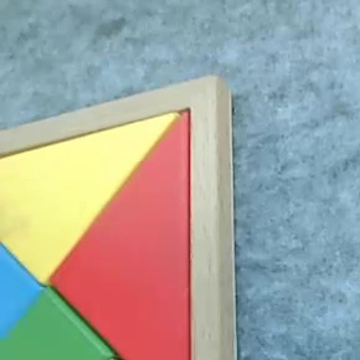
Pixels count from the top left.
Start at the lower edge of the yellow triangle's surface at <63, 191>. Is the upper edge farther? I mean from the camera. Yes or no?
yes
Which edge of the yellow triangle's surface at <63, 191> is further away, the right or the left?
left
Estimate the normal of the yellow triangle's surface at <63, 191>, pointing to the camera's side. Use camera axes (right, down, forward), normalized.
[-0.56, -0.40, -0.72]
